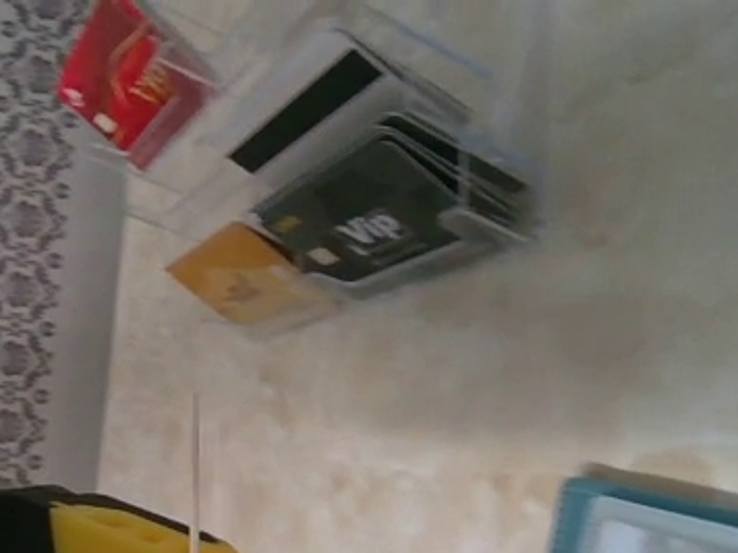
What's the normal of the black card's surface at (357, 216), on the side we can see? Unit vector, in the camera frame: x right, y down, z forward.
x=-0.39, y=0.79, z=-0.48
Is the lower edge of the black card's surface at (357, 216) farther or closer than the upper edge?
farther
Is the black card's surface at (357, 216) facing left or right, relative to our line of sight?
left
